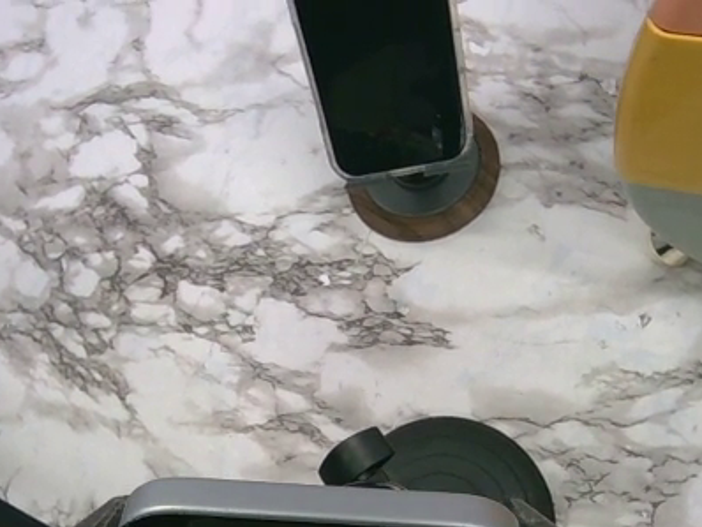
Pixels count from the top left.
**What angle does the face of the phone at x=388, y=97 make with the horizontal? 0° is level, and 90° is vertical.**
57 degrees

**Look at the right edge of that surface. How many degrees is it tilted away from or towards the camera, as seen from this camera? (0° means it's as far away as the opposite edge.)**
towards the camera by 4 degrees

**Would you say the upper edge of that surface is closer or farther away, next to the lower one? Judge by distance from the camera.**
closer

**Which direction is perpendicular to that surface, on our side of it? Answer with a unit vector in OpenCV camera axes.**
[-0.12, 0.50, -0.86]

